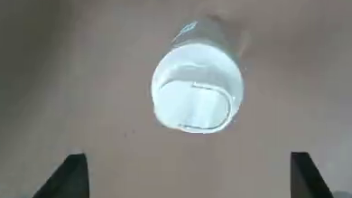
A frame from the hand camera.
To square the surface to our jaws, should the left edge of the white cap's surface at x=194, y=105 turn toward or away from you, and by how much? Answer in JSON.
{"turn": "away", "degrees": 9}
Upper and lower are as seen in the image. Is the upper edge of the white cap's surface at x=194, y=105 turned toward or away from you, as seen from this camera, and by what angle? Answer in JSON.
{"direction": "toward", "degrees": 21}
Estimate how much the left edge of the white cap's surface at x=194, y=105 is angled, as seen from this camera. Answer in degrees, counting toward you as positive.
7
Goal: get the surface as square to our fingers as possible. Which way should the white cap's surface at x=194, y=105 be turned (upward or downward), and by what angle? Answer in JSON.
{"turn": "up", "degrees": 3}
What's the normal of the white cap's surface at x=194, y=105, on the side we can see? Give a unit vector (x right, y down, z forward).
(0.06, 0.34, -0.94)
